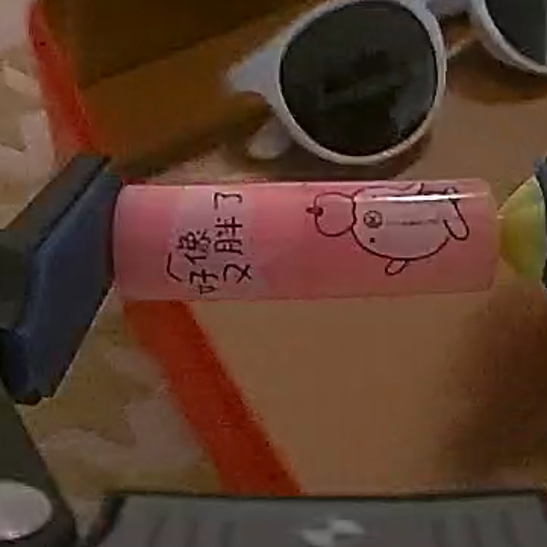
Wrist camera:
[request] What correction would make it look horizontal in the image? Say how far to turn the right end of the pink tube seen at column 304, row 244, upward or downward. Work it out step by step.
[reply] Ends: right column 496, row 239; left column 112, row 242
Result: 0 degrees
